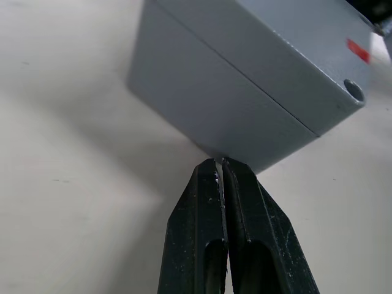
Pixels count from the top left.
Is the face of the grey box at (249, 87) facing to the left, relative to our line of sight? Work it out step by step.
Normal (right, down, forward): x=-0.46, y=0.59, z=-0.67
Result: Yes

